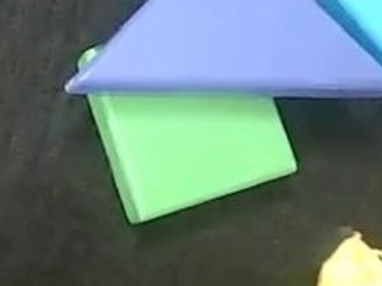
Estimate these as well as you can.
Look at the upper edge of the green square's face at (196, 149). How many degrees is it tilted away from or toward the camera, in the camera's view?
6 degrees away
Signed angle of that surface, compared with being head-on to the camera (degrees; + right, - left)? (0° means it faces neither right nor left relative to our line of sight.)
20
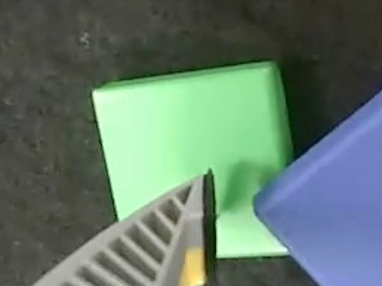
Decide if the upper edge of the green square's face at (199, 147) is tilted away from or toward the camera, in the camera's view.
toward
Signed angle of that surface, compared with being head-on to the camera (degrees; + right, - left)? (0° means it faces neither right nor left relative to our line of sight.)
-21
